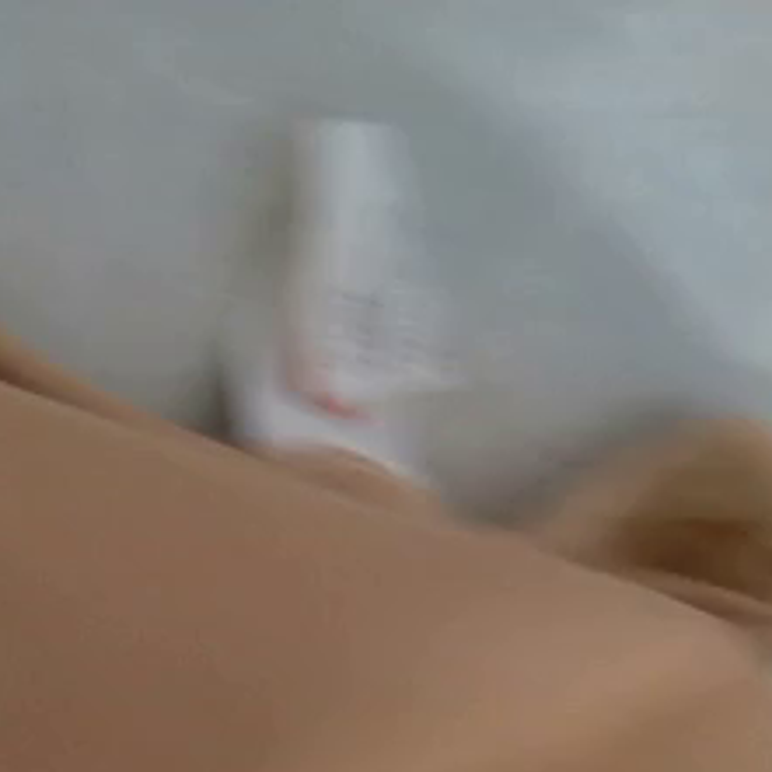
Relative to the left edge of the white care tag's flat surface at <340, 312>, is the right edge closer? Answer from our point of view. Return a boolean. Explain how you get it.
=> Normal (right, down, forward): x=0.68, y=0.17, z=-0.72
Result: False
